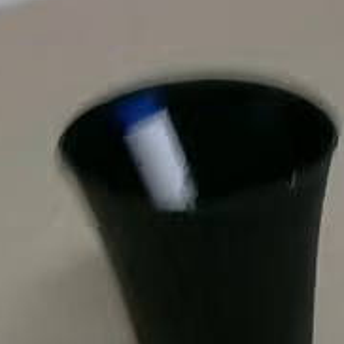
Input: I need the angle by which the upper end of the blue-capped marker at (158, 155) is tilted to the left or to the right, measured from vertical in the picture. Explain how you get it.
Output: Ends: upper (136, 96); lower (180, 212)
Result: Left by 21°
